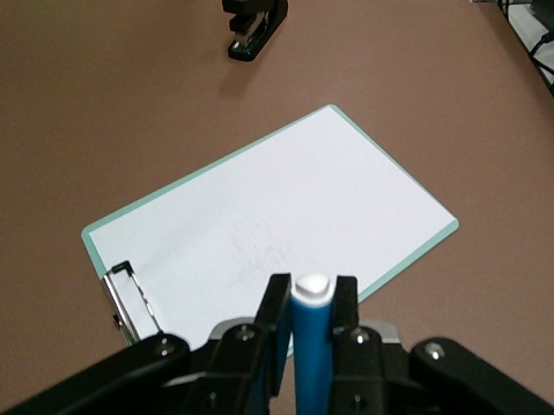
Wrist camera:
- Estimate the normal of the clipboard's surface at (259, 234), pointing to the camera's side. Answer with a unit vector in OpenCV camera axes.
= (-0.09, -0.56, -0.82)
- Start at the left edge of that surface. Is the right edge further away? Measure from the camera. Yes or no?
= No.
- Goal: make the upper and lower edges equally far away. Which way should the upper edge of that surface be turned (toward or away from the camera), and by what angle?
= Turn it 31 deg toward the camera.
